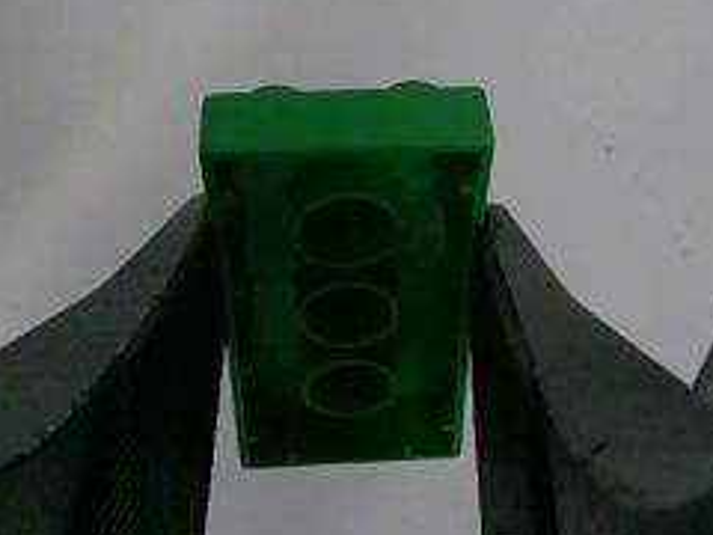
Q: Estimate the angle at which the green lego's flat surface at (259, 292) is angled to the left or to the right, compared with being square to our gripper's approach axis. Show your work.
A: Normal (right, down, forward): x=0.02, y=0.73, z=-0.68
Fingers: x=0.03, y=-0.86, z=0.51
Result: to the right by 3 degrees
